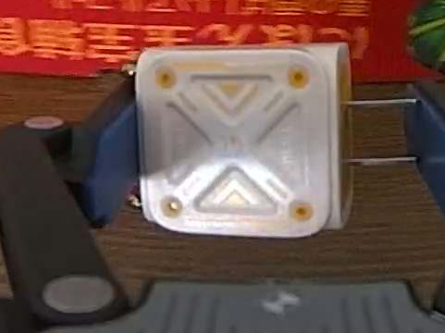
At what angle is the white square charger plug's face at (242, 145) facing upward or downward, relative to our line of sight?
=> downward by 13 degrees
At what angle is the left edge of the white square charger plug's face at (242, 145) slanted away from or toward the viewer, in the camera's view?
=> away from the viewer by 6 degrees
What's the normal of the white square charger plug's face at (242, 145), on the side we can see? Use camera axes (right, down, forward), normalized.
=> [-0.13, 0.26, -0.96]
